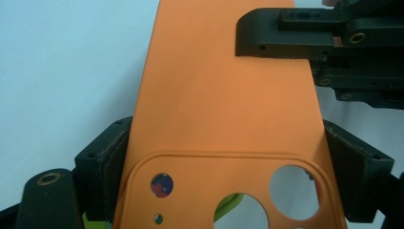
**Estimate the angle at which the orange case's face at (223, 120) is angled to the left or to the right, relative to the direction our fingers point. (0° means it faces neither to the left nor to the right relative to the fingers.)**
2 degrees to the left

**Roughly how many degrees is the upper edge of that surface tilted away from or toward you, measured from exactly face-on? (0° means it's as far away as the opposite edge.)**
21 degrees away from me

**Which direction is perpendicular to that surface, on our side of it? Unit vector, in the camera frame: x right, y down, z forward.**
x=-0.02, y=-0.38, z=-0.92

